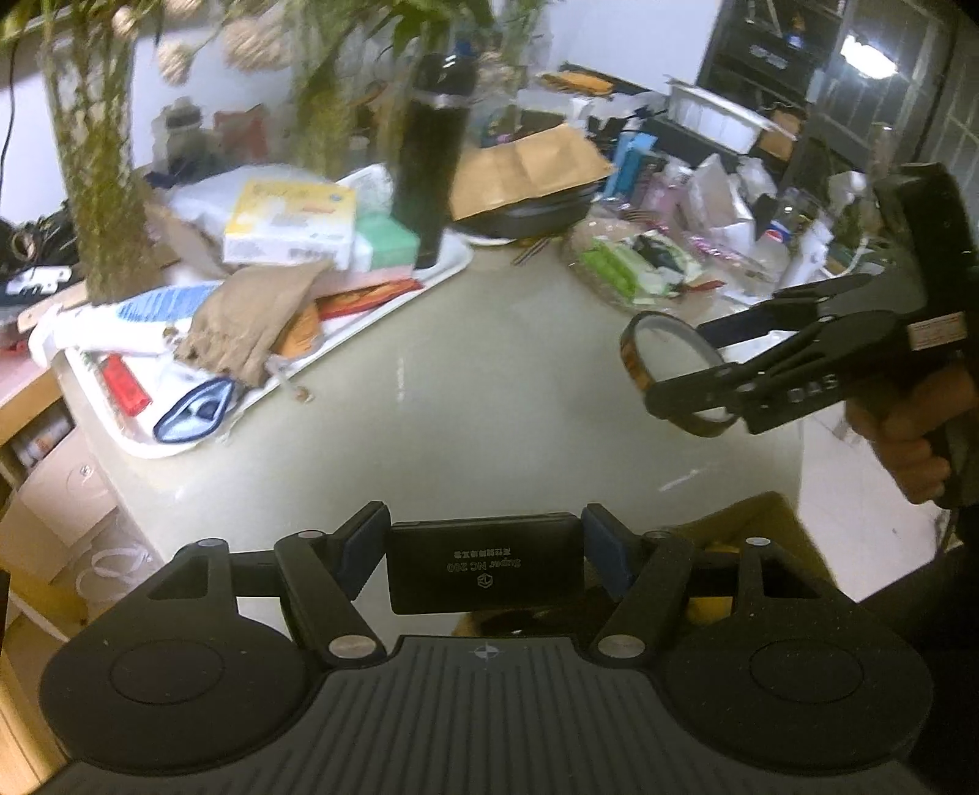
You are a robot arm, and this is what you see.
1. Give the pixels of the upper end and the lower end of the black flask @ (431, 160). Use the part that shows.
(446, 54) and (419, 268)
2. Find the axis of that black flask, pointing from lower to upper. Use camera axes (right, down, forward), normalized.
[0.17, -0.70, -0.70]
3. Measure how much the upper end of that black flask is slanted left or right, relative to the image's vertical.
7 degrees right.
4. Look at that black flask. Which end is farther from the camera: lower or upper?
Lower.
